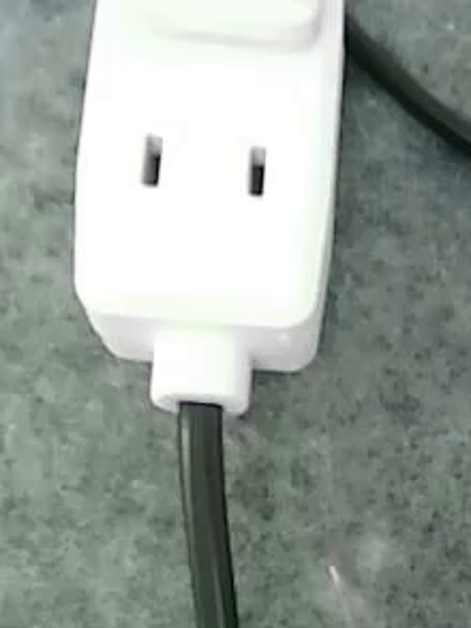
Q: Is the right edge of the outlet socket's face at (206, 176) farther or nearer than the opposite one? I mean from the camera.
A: Nearer.
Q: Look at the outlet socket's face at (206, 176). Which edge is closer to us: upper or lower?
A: Lower.
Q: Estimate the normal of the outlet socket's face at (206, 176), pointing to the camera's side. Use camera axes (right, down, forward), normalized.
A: (-0.14, -0.26, -0.96)
